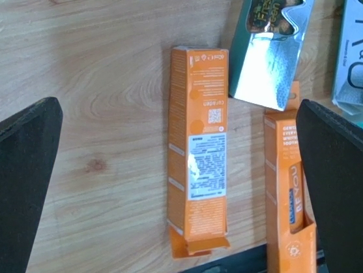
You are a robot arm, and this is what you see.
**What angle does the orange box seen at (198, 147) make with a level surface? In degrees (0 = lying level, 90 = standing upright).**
1 degree.

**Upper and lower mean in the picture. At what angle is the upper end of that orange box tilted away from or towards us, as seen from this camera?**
Towards by 18 degrees.

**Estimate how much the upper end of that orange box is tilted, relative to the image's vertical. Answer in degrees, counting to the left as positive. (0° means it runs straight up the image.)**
0

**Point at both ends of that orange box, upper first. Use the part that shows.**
(198, 46) and (198, 258)

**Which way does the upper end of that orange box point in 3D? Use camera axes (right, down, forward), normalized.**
x=0.00, y=-0.96, z=-0.26

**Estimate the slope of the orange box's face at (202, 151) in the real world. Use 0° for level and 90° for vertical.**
5 degrees.

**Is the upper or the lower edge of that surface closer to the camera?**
Upper.

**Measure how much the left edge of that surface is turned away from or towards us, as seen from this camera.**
Towards by 22 degrees.

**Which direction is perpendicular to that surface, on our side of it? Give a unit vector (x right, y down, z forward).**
x=0.32, y=0.25, z=-0.91

